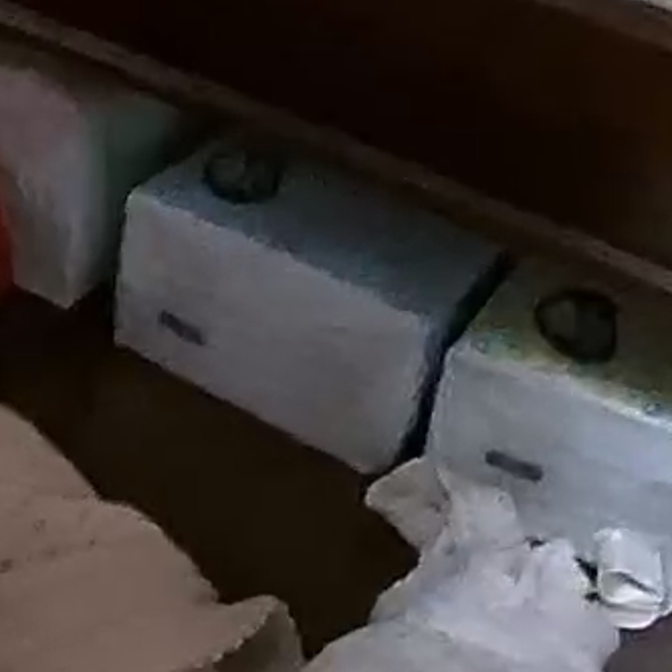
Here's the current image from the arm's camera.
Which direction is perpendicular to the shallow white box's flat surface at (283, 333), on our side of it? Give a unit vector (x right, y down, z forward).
(-0.47, 0.44, -0.76)
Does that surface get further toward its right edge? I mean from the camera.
No.
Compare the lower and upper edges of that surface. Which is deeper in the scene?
Lower.
